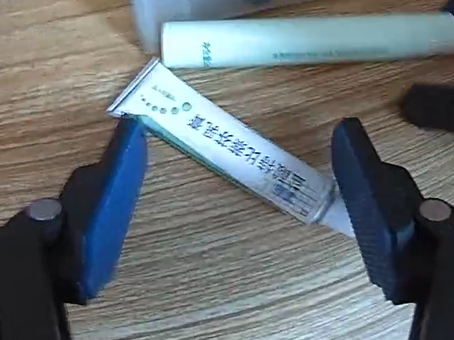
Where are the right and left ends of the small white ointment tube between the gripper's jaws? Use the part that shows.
x=360, y=226 and x=128, y=79

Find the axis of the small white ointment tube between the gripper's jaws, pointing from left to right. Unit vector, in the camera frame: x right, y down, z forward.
(0.83, 0.55, -0.07)

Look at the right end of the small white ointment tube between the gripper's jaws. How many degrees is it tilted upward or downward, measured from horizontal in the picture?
32 deg down

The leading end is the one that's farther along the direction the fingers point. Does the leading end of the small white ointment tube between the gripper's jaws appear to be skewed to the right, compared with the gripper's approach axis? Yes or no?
no

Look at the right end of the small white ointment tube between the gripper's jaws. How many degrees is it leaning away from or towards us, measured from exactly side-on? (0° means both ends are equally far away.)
4 deg towards

